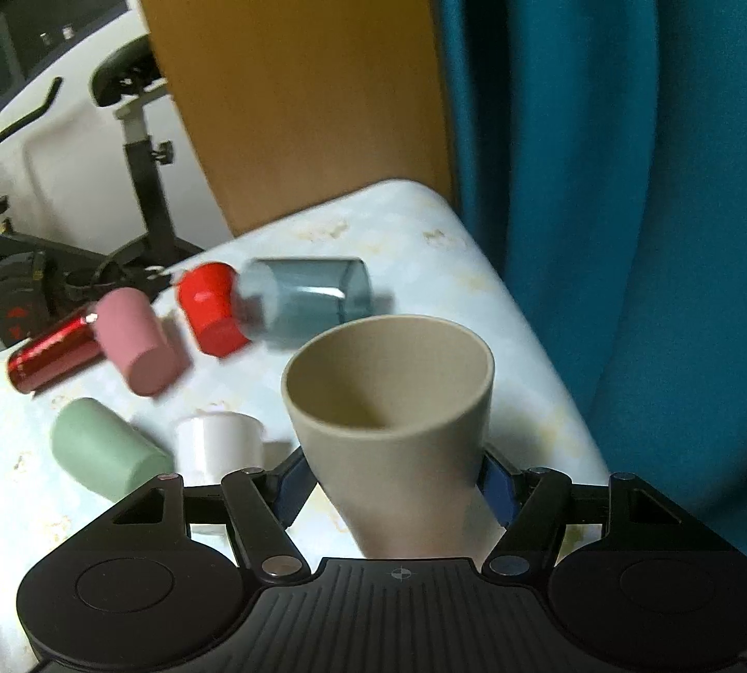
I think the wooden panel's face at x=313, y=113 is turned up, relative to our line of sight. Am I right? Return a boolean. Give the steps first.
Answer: Normal (right, down, forward): (0.13, 0.74, -0.66)
Result: false
